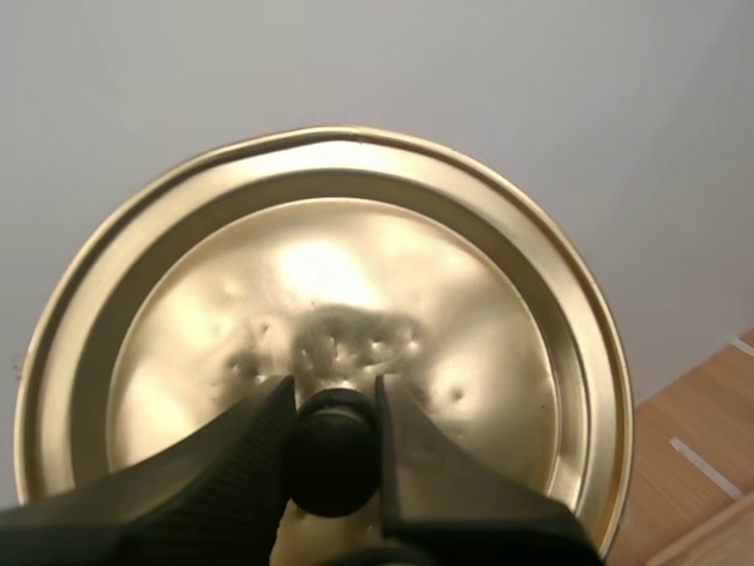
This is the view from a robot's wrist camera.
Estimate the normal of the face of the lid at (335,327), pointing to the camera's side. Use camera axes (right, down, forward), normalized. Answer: (0.02, -0.05, -1.00)
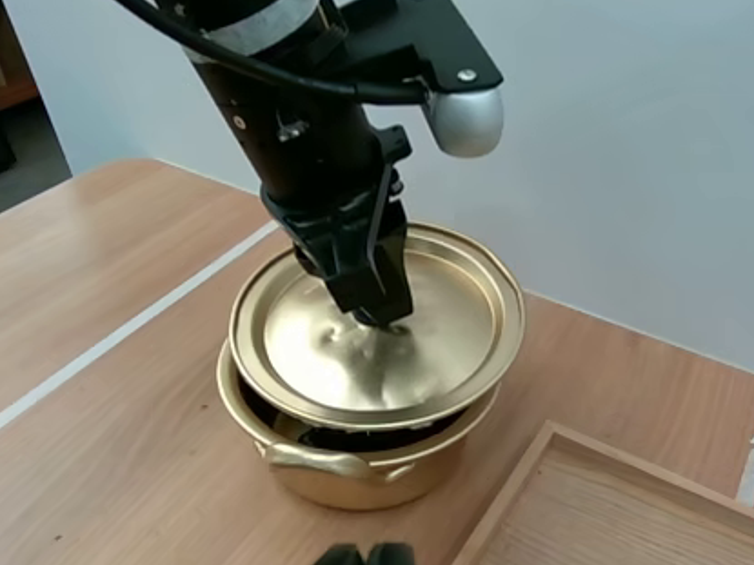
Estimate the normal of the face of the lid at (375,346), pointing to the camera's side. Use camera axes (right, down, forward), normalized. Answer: (-0.05, -0.74, -0.67)
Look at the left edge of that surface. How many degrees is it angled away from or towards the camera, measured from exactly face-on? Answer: 4 deg away
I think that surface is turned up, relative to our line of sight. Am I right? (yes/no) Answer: Yes
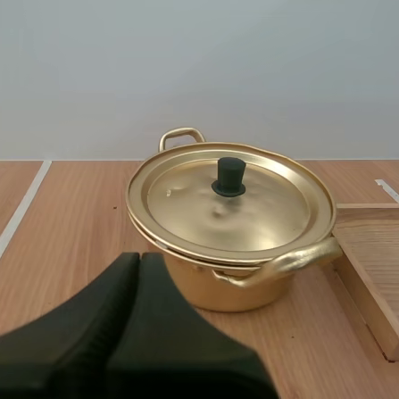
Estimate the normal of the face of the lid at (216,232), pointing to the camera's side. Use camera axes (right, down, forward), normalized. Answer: (0.04, -0.81, -0.59)
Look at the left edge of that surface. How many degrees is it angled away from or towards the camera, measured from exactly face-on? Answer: 6 deg towards
